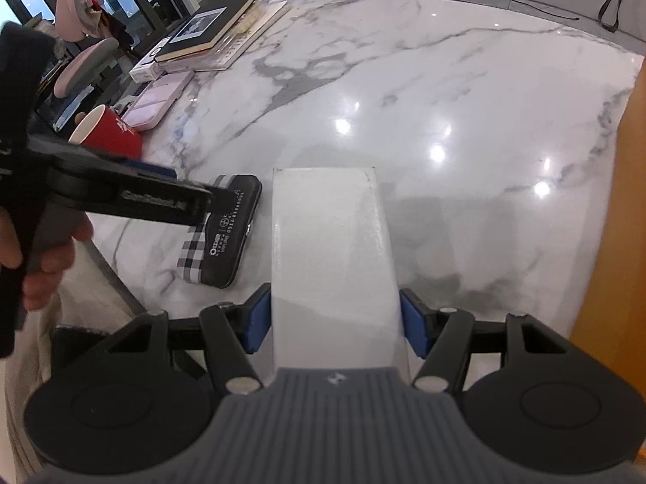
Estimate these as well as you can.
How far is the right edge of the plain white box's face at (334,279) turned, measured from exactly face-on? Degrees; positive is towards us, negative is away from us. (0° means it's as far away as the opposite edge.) -2
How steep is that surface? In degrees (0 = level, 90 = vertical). 17°
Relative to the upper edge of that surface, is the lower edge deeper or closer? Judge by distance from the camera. Closer
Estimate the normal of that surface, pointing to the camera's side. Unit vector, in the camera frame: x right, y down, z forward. (0.00, -0.42, -0.91)
